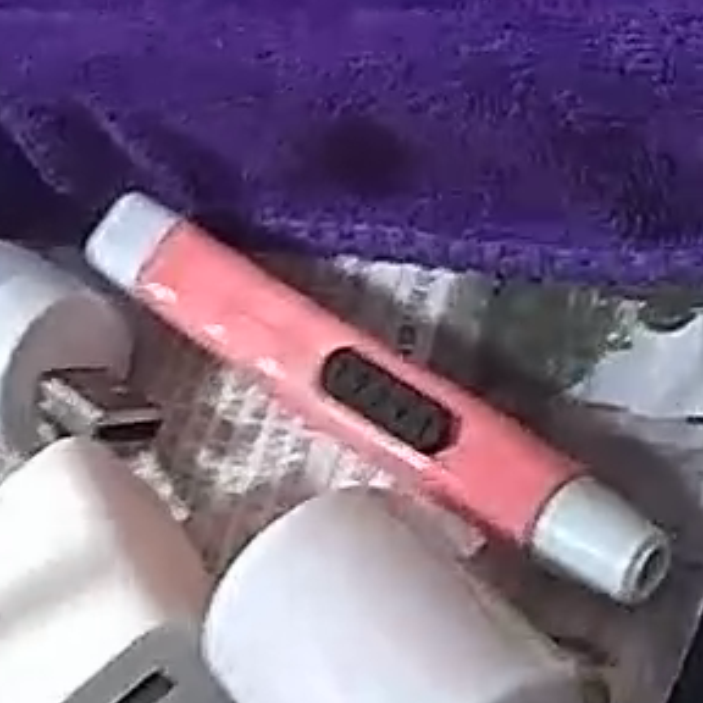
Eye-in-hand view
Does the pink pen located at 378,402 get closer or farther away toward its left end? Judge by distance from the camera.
farther away
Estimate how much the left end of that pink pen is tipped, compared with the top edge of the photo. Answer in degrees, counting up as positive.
33
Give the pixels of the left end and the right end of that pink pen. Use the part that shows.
103,215 and 665,575
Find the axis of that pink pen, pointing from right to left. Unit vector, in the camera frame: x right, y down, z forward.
[-0.71, -0.43, 0.56]
